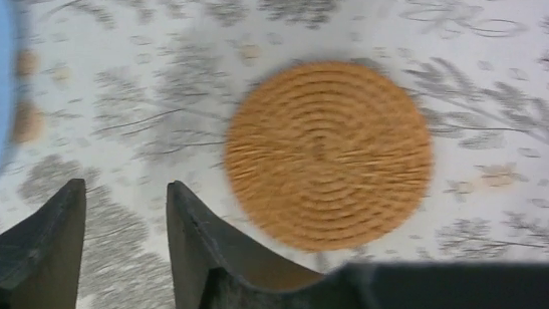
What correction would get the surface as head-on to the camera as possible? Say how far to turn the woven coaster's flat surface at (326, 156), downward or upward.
Turn it up by 3 degrees.
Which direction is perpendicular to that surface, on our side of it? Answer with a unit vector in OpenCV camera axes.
[-0.02, 0.05, -1.00]
